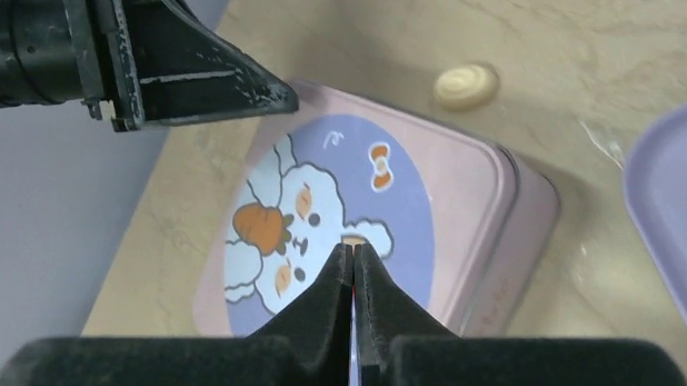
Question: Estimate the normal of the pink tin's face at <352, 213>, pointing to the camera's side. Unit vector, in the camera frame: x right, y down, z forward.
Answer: (-0.66, -0.16, -0.74)

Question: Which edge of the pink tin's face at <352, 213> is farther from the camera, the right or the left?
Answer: The left edge.

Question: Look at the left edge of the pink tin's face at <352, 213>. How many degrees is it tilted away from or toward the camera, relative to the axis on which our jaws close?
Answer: 39° away from the camera.

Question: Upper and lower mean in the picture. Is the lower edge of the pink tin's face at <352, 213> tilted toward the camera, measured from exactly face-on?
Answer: Yes.

